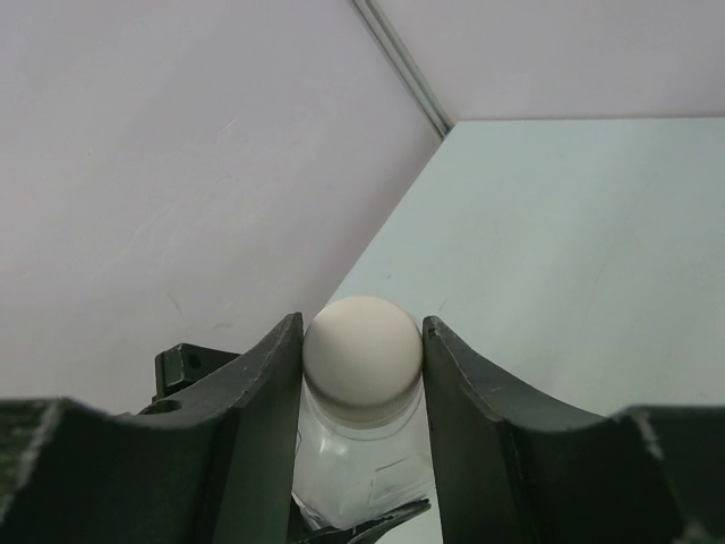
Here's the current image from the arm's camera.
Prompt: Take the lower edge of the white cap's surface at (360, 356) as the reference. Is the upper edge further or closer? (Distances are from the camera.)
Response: further

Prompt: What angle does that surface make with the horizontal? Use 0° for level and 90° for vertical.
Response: 39 degrees

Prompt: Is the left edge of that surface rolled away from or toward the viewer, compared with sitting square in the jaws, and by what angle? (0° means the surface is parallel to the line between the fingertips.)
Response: 3 degrees toward

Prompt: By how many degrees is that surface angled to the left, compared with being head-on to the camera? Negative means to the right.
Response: -1

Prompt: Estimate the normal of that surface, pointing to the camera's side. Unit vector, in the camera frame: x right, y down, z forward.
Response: x=0.02, y=-0.51, z=-0.86

